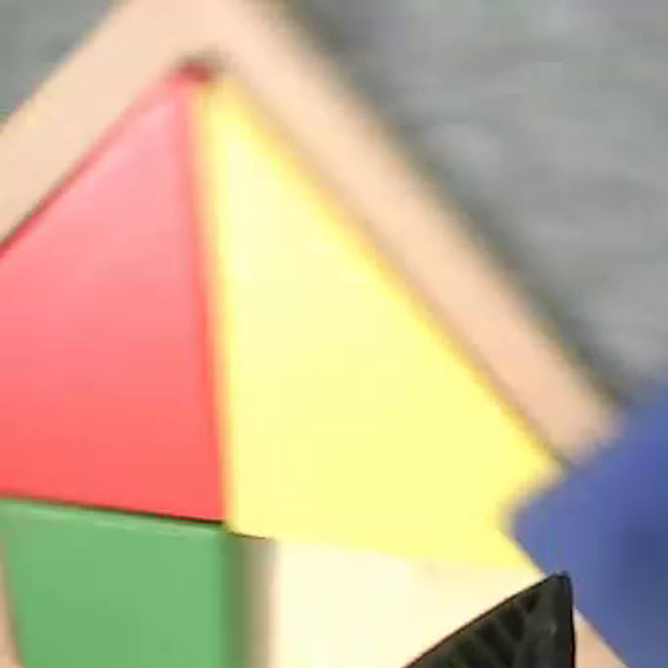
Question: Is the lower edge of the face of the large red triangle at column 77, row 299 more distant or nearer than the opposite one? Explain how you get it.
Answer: Normal (right, down, forward): (-0.30, 0.26, -0.92)
Result: More distant.

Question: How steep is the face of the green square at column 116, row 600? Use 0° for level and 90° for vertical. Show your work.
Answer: Normal (right, down, forward): (-0.30, 0.26, -0.91)
Up: (-0.31, 0.25, -0.92)
Result: 1 degree.

